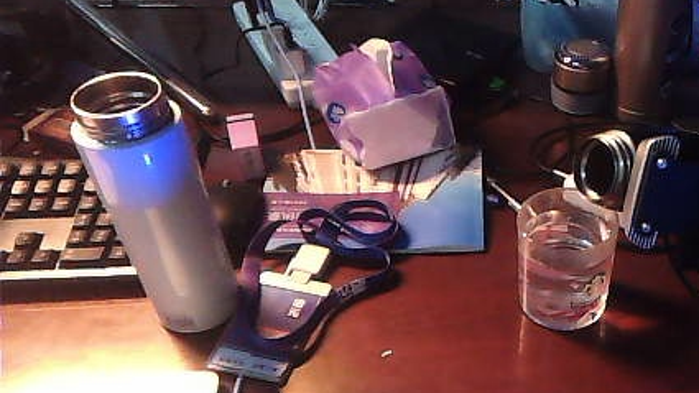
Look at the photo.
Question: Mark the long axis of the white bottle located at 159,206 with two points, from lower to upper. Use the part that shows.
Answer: 208,328 and 106,74

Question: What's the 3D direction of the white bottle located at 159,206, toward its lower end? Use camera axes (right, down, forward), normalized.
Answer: [0.14, 0.81, 0.57]

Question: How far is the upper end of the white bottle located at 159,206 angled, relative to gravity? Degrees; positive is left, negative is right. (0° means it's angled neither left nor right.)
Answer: 0

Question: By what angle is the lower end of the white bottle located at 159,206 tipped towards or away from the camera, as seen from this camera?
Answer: 34° away

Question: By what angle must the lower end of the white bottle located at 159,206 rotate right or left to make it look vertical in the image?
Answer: turn it 22° left

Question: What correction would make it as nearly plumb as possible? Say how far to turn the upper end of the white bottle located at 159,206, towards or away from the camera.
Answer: turn it 3° towards the camera

